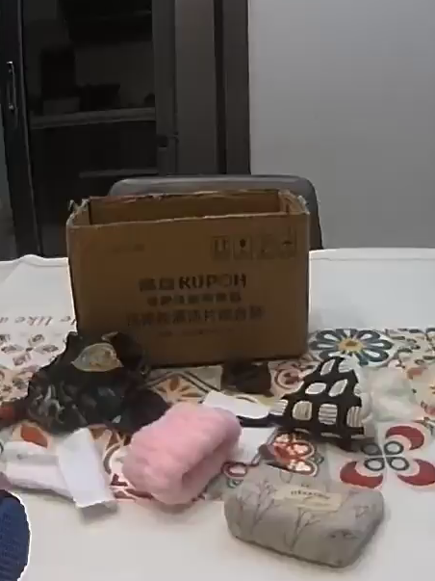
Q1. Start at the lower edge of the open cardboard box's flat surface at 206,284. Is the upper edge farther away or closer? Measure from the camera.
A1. closer

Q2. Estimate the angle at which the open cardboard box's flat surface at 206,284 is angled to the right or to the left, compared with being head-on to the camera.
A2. 2° right

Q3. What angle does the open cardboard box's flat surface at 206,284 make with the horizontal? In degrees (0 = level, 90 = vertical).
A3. 89°

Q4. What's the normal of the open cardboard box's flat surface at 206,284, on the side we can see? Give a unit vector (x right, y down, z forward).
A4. (0.06, 0.35, -0.94)

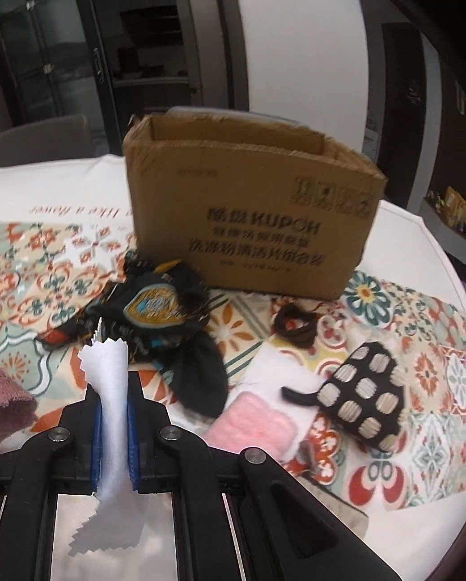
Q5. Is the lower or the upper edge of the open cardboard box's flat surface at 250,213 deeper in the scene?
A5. lower

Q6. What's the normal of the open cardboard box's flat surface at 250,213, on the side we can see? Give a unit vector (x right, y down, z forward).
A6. (0.02, 0.71, -0.70)

